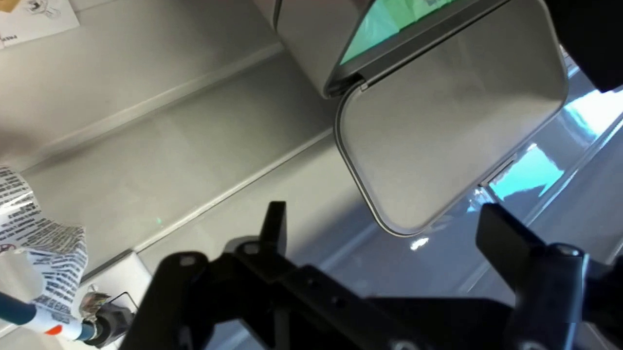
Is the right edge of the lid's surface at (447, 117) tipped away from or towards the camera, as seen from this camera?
away

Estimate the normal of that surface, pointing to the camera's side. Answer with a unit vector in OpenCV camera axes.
[0.39, 0.01, -0.92]

